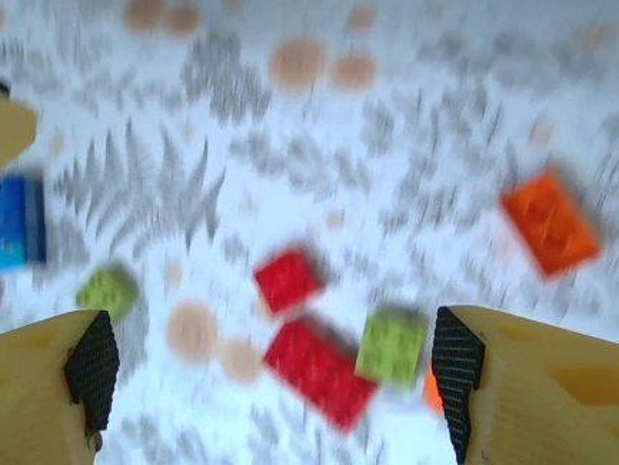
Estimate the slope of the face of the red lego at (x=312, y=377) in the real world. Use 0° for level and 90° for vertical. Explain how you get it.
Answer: Normal (right, down, forward): x=-0.28, y=-0.08, z=-0.96
Up: x=-0.33, y=-0.06, z=-0.94
Result: 3°.
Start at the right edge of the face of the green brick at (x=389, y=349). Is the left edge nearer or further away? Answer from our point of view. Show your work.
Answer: Normal (right, down, forward): x=-0.28, y=-0.10, z=-0.95
Result: Further away.
